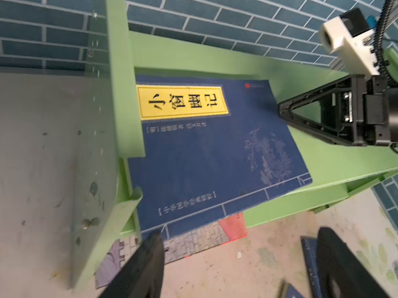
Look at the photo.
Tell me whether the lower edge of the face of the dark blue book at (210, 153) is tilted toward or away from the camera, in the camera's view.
Toward
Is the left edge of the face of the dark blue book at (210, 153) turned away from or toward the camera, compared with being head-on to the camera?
Toward
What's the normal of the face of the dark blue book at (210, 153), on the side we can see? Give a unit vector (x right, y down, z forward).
(0.40, -0.39, -0.83)
